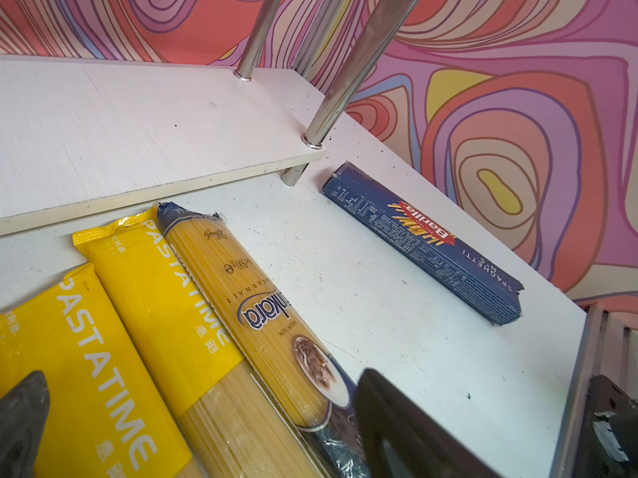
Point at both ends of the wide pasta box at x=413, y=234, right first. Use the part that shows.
x=522, y=314 and x=332, y=174

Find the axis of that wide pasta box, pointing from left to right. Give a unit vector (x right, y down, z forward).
x=0.78, y=0.63, z=0.06

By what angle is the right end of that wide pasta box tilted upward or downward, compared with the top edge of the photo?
downward by 37°

